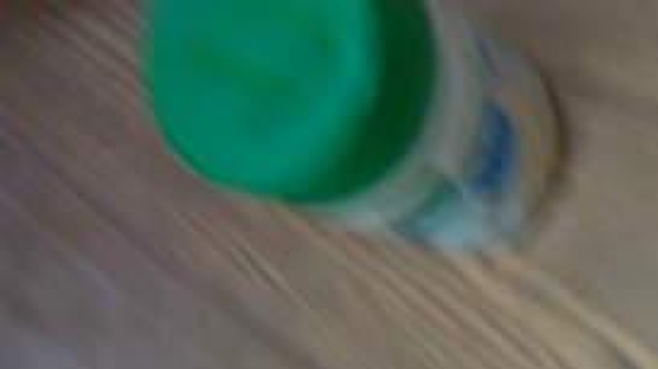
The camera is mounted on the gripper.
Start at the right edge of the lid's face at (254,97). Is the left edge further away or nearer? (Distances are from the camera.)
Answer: further away
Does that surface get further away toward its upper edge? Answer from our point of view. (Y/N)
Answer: Y
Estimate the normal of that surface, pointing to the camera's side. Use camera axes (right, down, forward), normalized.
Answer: (-0.66, -0.19, -0.73)
